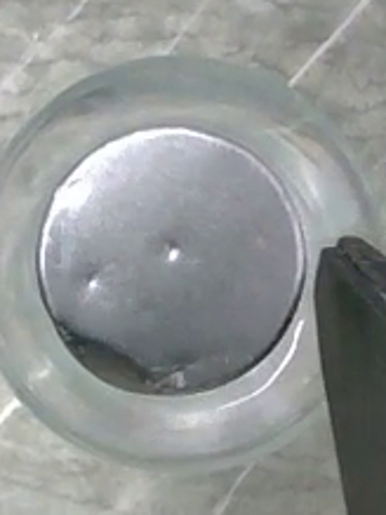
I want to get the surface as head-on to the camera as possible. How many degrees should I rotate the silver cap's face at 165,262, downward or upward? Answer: turn it 1° up
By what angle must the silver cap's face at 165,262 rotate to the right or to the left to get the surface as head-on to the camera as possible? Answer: 0°
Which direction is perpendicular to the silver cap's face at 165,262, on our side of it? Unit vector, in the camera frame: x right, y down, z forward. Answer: x=0.03, y=0.02, z=-1.00
